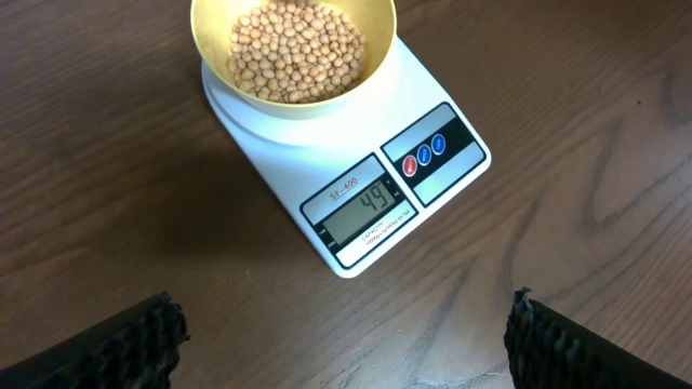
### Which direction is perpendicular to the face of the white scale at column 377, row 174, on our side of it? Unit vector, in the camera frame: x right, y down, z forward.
x=0.19, y=-0.14, z=-0.97

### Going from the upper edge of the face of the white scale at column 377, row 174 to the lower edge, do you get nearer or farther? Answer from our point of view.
nearer

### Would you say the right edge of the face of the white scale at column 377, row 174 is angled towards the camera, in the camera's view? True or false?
false

